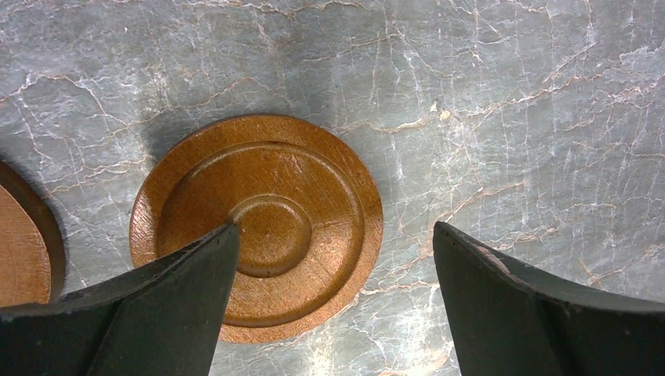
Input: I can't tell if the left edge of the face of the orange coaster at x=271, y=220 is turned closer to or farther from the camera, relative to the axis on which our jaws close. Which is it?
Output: Closer.
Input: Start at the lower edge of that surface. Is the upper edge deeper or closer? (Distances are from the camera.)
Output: Closer.
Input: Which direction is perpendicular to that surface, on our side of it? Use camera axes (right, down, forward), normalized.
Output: [0.23, 0.27, -0.93]
